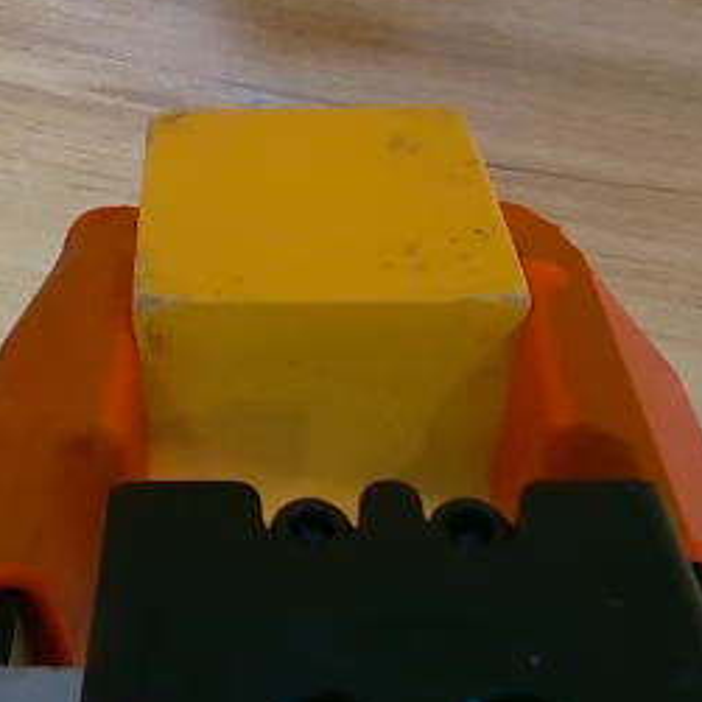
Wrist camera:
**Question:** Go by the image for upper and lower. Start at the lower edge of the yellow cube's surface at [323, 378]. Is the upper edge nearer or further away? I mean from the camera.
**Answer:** nearer

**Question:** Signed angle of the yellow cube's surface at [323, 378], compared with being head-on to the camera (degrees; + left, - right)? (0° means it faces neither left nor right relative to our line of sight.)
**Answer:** -3

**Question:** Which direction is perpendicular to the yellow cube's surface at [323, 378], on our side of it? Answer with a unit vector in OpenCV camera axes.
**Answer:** x=0.06, y=0.66, z=-0.75

